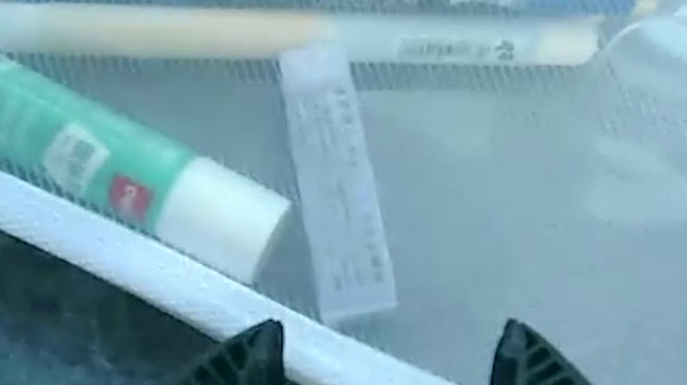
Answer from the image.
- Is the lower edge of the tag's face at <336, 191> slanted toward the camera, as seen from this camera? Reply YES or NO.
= YES
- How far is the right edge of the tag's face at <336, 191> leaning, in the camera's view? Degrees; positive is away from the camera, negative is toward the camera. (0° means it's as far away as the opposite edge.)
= 4
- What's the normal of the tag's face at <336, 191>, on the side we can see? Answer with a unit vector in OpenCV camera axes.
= [0.08, -0.30, -0.95]
